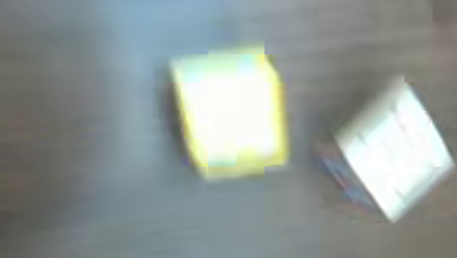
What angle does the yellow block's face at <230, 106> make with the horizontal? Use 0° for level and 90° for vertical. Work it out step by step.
Normal (right, down, forward): x=0.23, y=0.08, z=-0.97
Up: x=0.24, y=0.08, z=-0.97
Result: 1 degree
